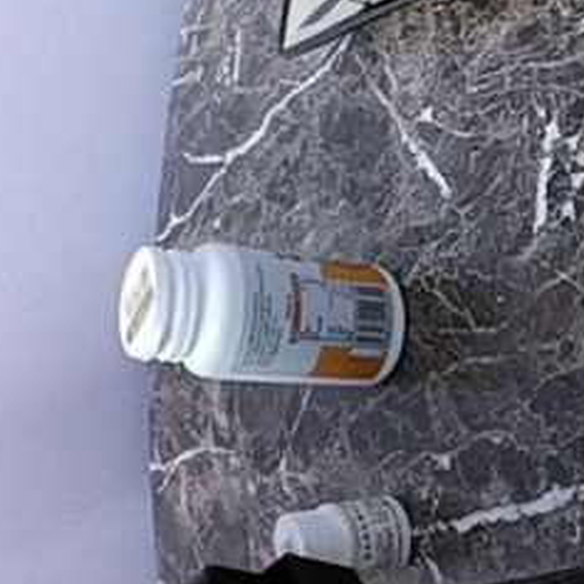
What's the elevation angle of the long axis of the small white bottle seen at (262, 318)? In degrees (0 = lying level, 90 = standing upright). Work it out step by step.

Ends: right (404, 331); left (120, 302)
Axis, left to right (right, down, forward): (0.92, 0.10, 0.37)
Up: (-0.89, -0.09, -0.45)
Result: 85°.

